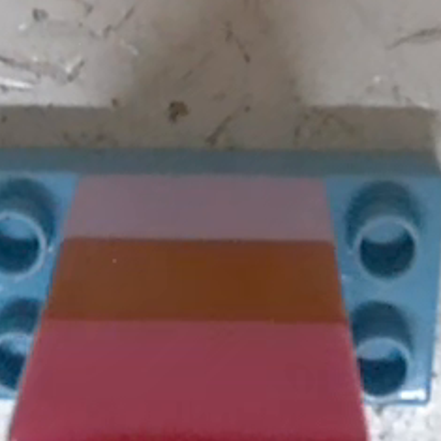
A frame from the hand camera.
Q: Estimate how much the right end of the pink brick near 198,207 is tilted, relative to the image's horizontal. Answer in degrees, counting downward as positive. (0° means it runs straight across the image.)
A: 1
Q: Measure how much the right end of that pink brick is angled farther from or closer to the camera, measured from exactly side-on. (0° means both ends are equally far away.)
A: farther from the camera by 2°
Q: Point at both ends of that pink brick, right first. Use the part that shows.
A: 333,210 and 65,205
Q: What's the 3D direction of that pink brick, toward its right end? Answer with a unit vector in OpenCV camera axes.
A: x=1.00, y=0.02, z=0.06
